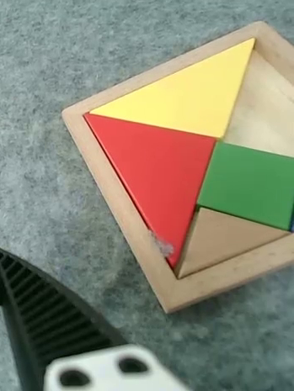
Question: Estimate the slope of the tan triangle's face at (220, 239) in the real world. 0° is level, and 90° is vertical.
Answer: 2 degrees

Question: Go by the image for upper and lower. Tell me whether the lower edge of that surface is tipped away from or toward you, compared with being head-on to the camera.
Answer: toward me

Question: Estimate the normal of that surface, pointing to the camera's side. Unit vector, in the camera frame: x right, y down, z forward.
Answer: x=0.00, y=-0.43, z=-0.90

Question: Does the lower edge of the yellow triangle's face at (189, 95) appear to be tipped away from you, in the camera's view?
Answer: no

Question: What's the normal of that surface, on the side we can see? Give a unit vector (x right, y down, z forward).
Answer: x=-0.01, y=-0.46, z=-0.89

